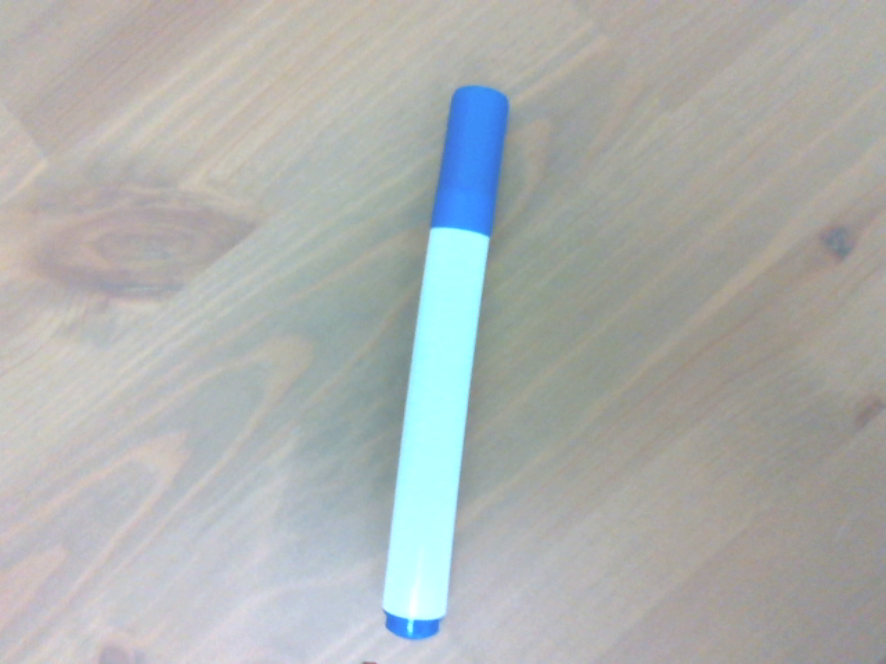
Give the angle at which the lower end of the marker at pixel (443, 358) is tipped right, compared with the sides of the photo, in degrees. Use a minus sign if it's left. -8
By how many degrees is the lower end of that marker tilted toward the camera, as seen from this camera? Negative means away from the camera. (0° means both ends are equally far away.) 2
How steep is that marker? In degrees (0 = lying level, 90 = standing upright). 1°.
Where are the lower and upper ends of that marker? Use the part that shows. (406, 638) and (479, 86)
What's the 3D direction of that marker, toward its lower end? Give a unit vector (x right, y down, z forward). (-0.13, 0.99, -0.07)
